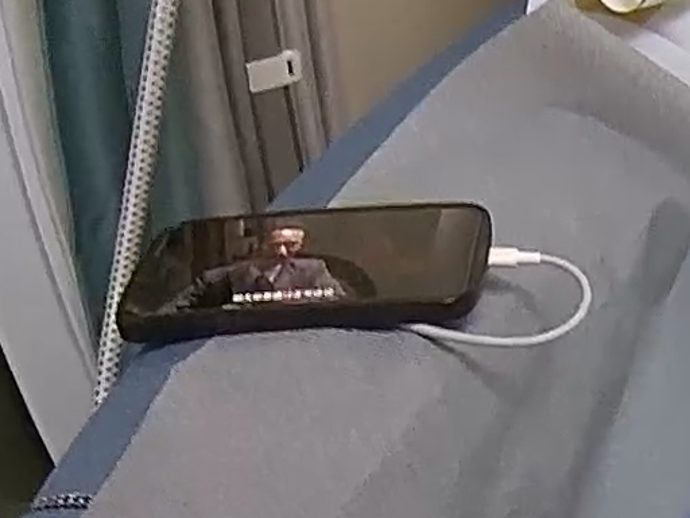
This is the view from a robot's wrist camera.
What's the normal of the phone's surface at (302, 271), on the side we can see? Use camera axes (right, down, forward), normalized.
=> (-0.12, -0.84, -0.53)
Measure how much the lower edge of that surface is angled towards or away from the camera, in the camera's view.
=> 57° towards
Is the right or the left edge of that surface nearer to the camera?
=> right
